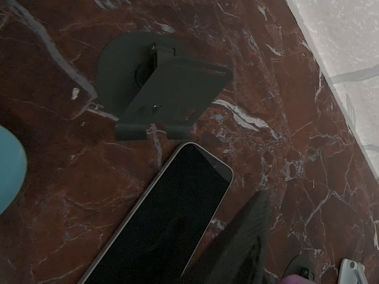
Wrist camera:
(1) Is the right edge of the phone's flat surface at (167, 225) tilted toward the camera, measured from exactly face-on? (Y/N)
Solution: N
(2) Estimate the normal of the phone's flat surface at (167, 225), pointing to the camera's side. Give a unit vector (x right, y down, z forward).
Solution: [0.45, 0.03, -0.89]
